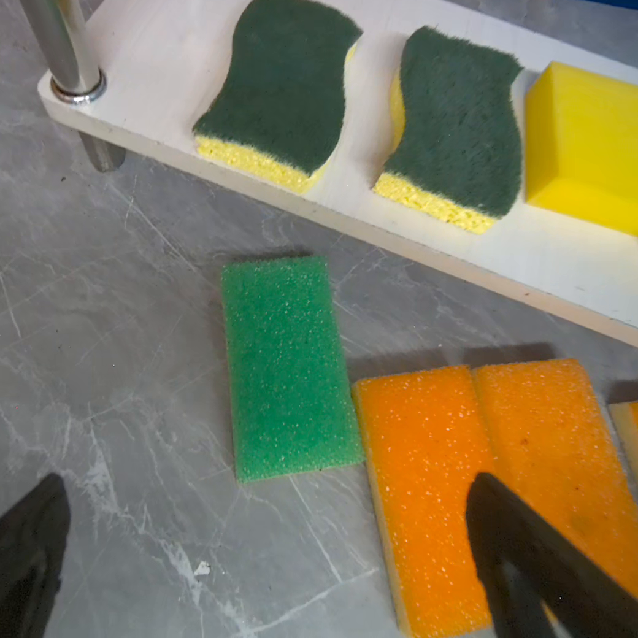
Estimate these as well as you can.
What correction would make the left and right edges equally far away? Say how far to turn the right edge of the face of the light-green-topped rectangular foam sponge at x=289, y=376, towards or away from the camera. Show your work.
Normal (right, down, forward): x=0.22, y=-0.29, z=-0.93
Result: Turn it towards the camera by 9°
